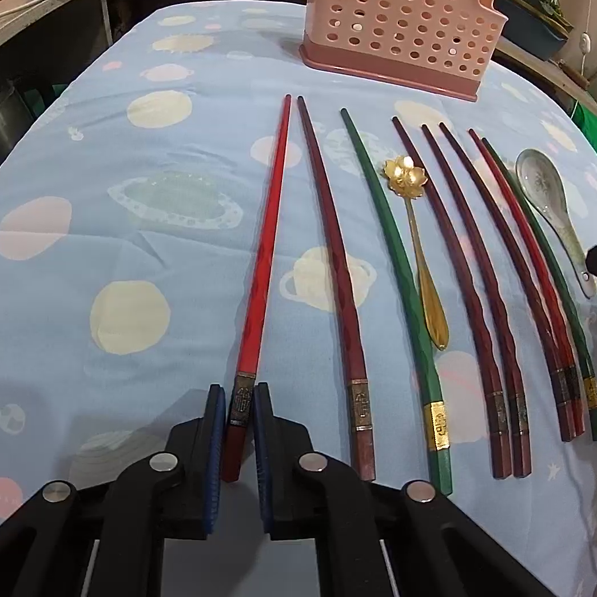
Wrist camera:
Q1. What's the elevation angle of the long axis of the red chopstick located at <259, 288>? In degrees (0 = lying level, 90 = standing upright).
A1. 1°.

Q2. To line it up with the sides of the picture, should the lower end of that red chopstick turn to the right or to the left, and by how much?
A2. Turn it right by 9°.

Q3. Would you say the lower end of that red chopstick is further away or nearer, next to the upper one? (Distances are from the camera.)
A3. Nearer.

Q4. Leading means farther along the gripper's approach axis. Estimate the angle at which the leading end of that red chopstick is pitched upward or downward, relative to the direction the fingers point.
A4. Up by 47°.

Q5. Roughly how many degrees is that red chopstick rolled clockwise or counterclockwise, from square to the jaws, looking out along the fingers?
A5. CW by 13°.

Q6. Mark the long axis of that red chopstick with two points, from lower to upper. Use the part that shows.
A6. <227, 481> and <287, 94>

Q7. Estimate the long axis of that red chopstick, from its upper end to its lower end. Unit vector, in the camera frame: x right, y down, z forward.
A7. x=-0.08, y=0.87, z=-0.49

